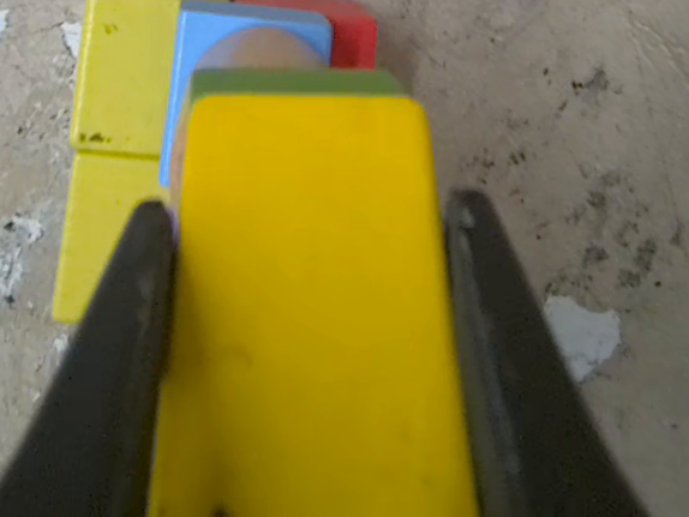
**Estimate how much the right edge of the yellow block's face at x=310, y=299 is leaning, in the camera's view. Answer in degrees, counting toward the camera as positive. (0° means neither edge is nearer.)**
0

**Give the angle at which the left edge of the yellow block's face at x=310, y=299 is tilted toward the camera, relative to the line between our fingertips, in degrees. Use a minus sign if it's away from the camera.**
-1

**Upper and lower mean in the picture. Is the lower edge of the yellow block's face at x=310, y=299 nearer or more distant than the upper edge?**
nearer

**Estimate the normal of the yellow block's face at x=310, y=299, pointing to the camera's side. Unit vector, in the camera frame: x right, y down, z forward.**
x=0.03, y=-0.23, z=-0.97

